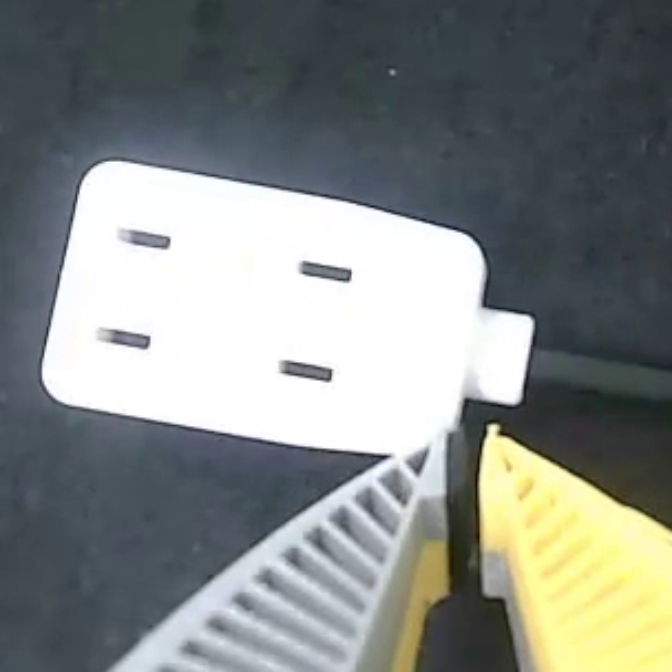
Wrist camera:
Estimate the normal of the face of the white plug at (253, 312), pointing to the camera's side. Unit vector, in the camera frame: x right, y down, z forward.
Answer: (-0.16, -0.01, -0.99)
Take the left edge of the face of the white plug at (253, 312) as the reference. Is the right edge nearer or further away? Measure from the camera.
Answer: nearer
